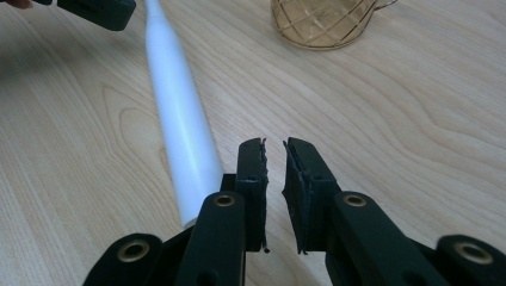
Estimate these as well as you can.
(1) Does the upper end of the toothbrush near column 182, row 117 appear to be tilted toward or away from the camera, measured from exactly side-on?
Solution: away
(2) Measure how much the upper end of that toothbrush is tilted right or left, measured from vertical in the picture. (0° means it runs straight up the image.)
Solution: left by 15°
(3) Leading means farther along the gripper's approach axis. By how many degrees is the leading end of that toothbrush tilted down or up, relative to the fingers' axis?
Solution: up by 45°
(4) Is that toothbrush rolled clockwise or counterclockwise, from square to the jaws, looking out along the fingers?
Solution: counterclockwise
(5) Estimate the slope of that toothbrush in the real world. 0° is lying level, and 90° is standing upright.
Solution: 2°
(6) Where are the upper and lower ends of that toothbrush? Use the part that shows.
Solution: column 150, row 0 and column 210, row 220
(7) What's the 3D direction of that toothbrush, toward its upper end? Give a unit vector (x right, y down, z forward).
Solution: x=-0.33, y=-0.84, z=0.43
